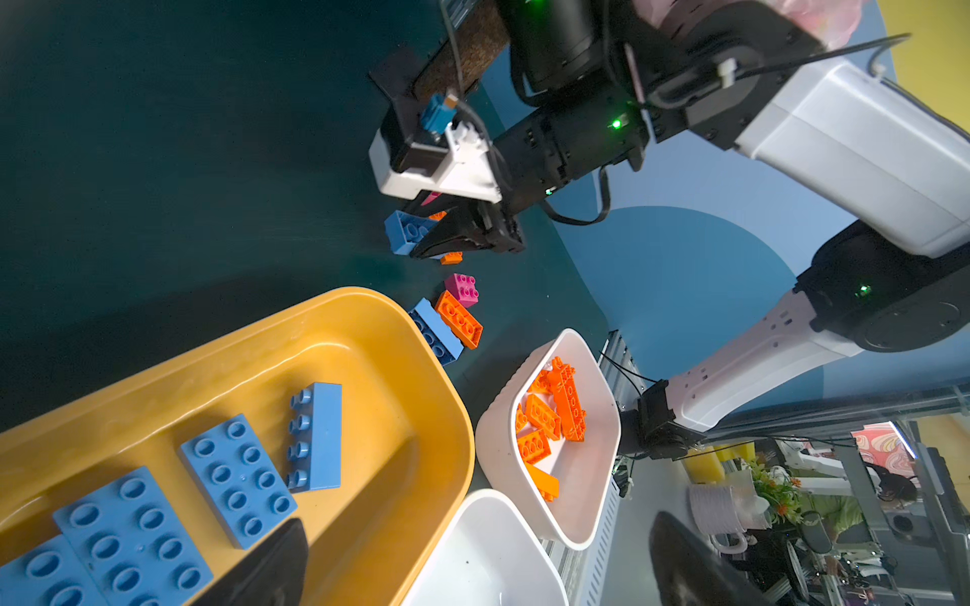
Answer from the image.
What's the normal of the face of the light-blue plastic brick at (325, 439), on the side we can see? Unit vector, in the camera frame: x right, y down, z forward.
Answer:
x=0.74, y=-0.36, z=-0.57
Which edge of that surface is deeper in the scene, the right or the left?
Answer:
The right edge.
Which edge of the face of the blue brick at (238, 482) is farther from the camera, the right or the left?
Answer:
The right edge.
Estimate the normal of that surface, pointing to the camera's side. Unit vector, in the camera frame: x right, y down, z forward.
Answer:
x=0.68, y=-0.39, z=-0.62
